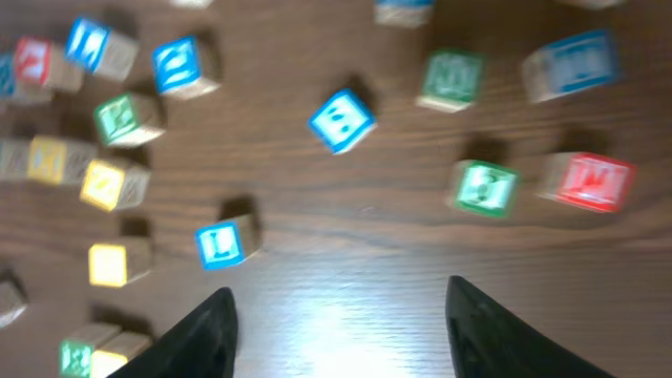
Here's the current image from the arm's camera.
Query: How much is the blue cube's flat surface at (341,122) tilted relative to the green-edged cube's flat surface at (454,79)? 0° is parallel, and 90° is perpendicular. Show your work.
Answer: Normal (right, down, forward): [-0.15, 0.08, -0.99]
Other normal: [-0.18, 0.08, -0.98]
Result: 2°
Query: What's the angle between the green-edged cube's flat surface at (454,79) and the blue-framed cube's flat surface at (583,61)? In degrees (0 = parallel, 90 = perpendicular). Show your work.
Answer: Normal (right, down, forward): [-0.18, 0.08, -0.98]
Other normal: [-0.18, 0.09, -0.98]
Result: 0°
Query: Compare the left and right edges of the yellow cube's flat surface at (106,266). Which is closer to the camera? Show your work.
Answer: Normal (right, down, forward): [-0.15, 0.09, -0.98]
Result: Right
